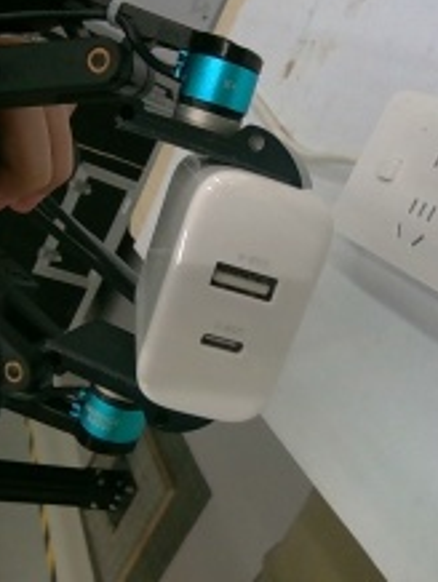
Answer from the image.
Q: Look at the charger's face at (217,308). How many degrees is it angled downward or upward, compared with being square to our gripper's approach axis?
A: 4° up
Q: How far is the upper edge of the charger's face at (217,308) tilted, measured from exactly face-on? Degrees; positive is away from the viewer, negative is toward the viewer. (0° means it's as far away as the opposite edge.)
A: -18
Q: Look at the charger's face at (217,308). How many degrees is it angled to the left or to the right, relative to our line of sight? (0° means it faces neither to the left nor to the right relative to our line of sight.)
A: 5° right
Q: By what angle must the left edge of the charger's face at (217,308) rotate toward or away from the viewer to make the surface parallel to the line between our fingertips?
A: turn it 3° away from the viewer
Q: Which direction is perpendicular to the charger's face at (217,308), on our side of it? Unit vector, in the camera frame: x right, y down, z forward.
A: x=0.08, y=0.29, z=-0.95
